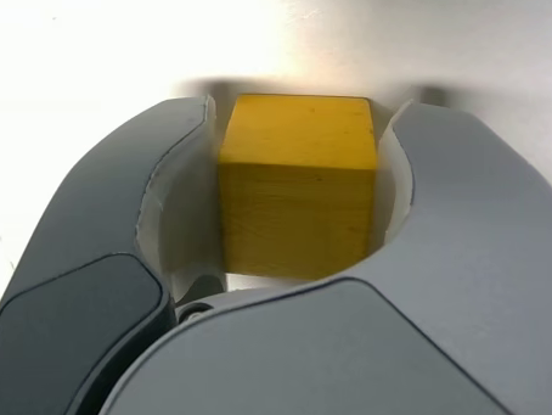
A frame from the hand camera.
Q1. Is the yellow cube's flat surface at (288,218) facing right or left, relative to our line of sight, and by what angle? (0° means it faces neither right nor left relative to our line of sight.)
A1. Left by 4 degrees.

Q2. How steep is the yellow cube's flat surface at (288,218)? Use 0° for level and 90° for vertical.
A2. 6 degrees.

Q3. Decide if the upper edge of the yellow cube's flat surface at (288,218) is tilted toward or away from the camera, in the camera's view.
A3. Toward.

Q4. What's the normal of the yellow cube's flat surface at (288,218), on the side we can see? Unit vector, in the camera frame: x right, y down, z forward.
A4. (-0.08, 0.54, -0.84)

